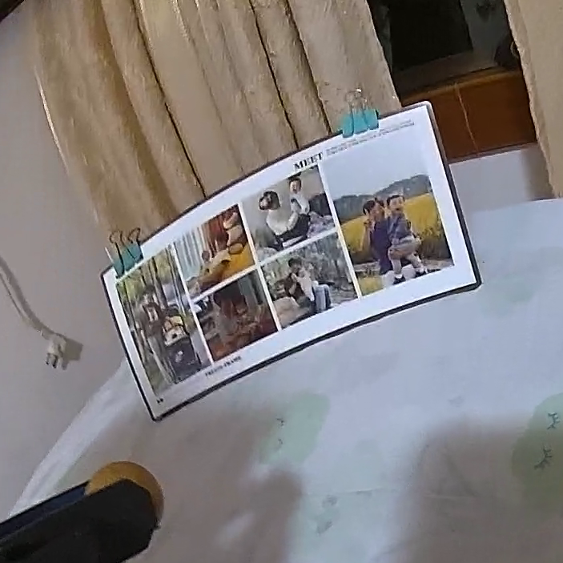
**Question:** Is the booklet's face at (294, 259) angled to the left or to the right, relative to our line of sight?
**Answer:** left

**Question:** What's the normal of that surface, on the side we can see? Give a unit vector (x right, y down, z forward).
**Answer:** (-0.38, 0.05, -0.92)

